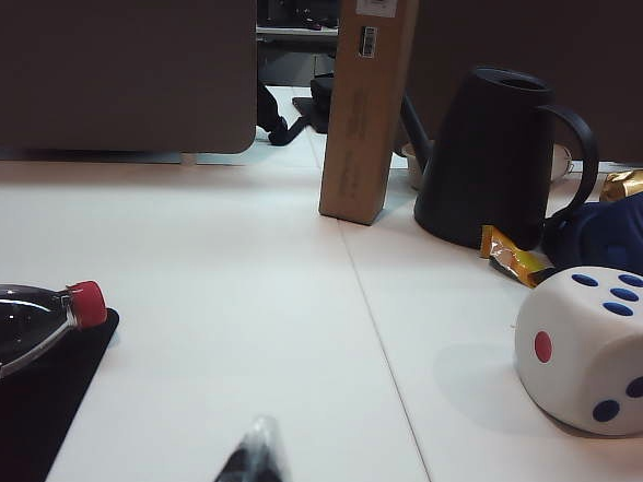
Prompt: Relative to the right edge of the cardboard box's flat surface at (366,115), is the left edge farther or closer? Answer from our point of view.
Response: farther

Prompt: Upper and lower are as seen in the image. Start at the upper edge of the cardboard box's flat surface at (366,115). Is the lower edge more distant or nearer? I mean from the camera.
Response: more distant

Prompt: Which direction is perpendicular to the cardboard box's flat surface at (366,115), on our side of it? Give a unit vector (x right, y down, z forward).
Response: (-0.35, 0.40, -0.85)

